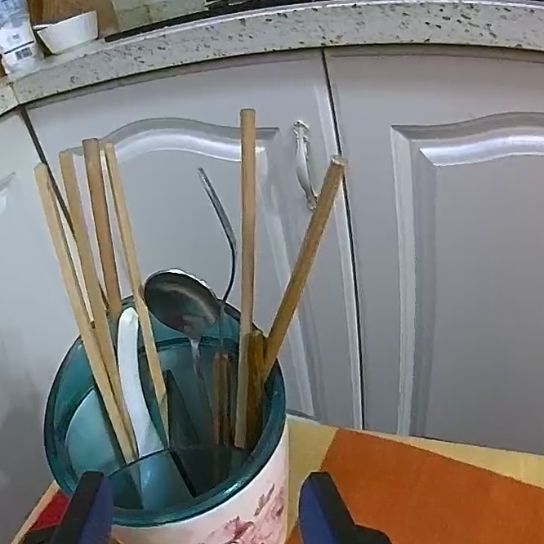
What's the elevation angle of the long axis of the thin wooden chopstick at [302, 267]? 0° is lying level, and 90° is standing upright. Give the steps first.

Ends: upper [341, 156]; lower [260, 377]
Axis, lower to upper (right, down, forward): (0.23, -0.72, -0.66)
Up: (-0.18, -0.83, -0.54)
Result: 65 deg

